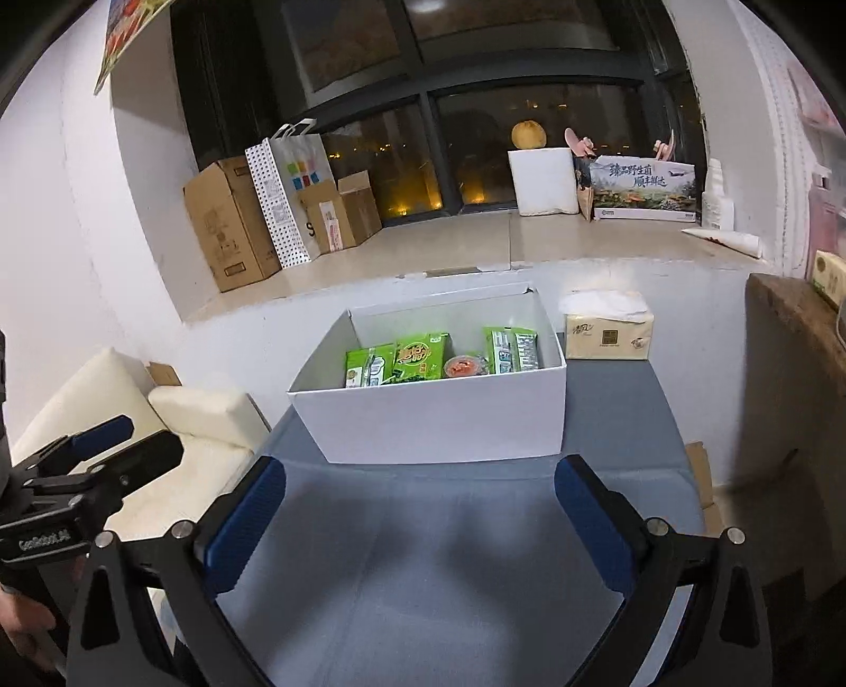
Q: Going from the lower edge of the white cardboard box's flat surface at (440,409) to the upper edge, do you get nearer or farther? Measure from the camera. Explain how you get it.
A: Normal (right, down, forward): (-0.14, 0.53, -0.83)
Result: nearer
